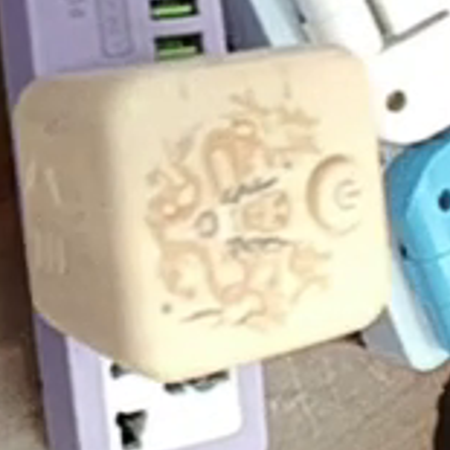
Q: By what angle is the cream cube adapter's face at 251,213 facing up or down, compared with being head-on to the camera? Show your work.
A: Normal (right, down, forward): [0.48, 0.10, -0.87]
Result: down by 6 deg
